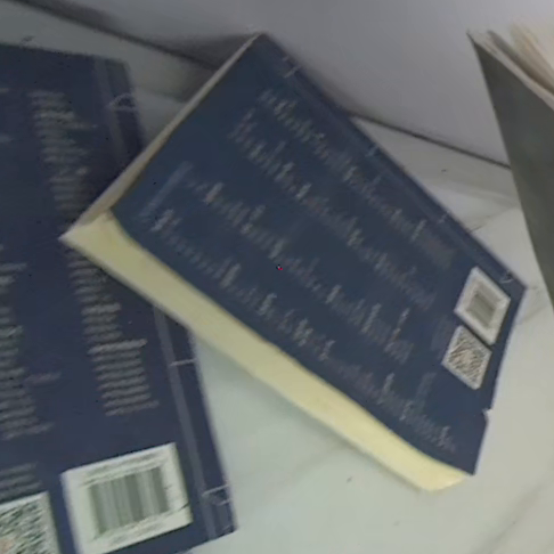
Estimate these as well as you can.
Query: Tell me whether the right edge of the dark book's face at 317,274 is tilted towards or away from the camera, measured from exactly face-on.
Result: Away from the camera
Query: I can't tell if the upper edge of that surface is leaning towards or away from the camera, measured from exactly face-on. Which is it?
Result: Away from the camera
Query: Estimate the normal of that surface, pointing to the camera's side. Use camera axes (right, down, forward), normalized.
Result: (0.59, -0.33, -0.74)
